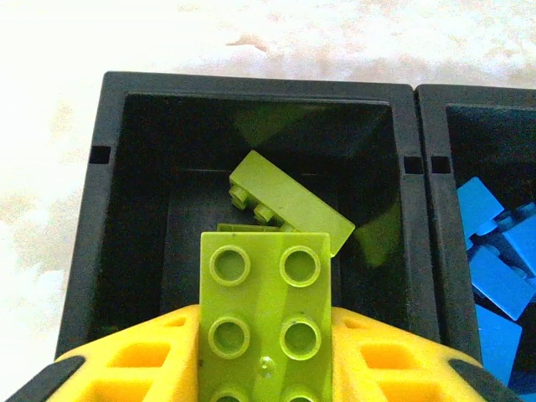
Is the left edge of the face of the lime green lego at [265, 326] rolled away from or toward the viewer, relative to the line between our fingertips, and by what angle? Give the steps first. Normal (right, down, forward): [0.03, -0.11, -0.99]
Line between the fingertips: [1.00, 0.01, 0.01]
Result: 1° toward
